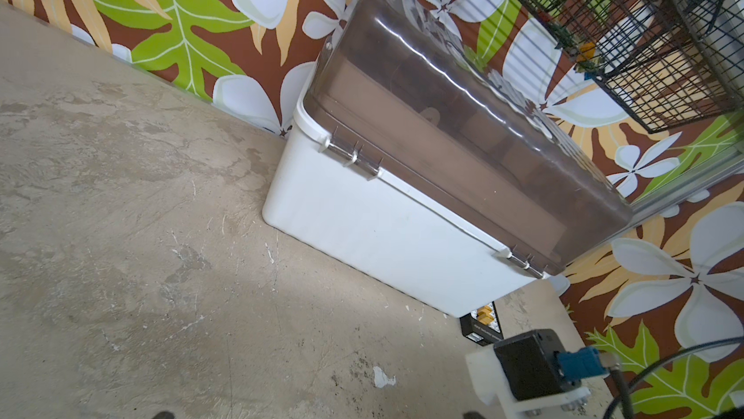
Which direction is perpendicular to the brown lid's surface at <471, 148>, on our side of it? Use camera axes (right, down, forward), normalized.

(0.02, 0.56, -0.83)

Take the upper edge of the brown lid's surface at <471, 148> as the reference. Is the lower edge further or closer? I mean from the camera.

Further

